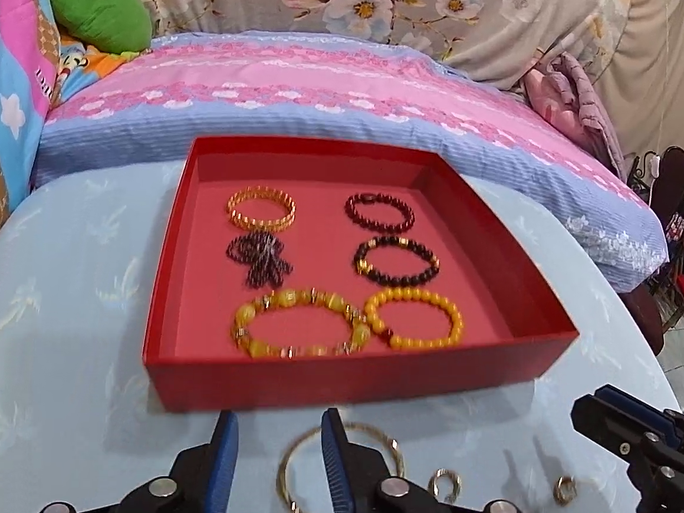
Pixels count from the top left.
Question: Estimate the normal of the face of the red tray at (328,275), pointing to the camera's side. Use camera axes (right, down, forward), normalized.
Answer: [0.18, -0.77, -0.62]

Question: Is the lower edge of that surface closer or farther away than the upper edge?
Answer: Closer.

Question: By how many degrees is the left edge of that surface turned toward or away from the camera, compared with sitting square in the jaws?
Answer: 3° toward the camera.

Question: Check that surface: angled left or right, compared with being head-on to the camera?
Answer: Right.

